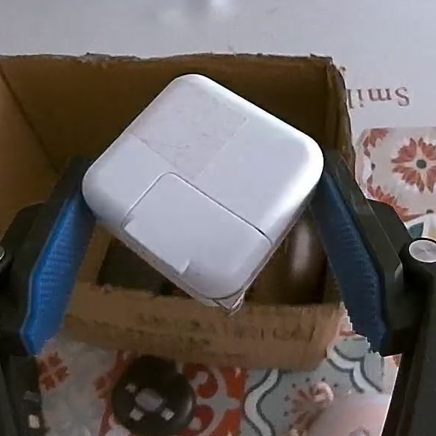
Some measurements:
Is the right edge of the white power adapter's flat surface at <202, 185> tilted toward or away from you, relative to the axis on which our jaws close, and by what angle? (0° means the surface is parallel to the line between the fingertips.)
Toward me by 2 deg.
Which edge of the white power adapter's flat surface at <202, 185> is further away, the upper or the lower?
The upper edge.
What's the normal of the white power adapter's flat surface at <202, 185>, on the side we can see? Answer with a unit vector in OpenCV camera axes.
x=-0.01, y=-0.27, z=-0.96
